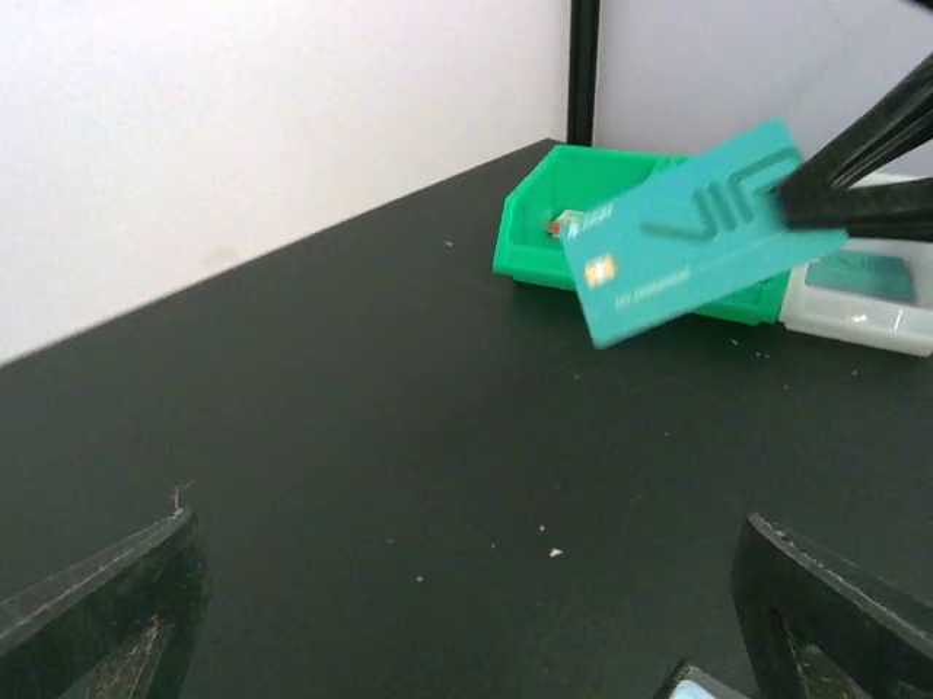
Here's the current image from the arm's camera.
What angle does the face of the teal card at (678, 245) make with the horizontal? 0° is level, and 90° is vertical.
43°
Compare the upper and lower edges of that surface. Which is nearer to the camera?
Lower
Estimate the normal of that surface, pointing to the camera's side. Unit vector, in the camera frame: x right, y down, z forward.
(-0.54, -0.22, -0.81)
